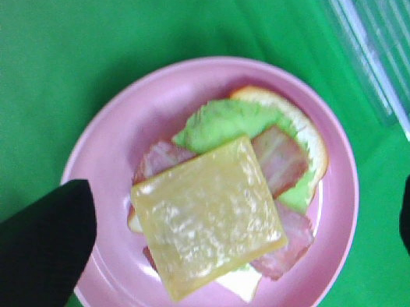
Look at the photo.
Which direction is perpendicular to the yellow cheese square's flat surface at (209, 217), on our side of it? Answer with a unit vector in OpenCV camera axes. (0.06, 0.18, -0.98)
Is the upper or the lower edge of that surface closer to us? Upper.
